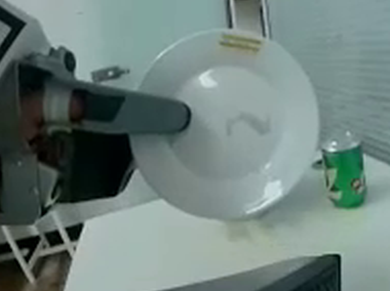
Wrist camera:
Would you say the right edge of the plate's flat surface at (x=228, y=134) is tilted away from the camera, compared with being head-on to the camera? no
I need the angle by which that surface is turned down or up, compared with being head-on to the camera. 0°
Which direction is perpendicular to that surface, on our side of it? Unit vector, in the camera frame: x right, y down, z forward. x=-0.25, y=0.03, z=-0.97
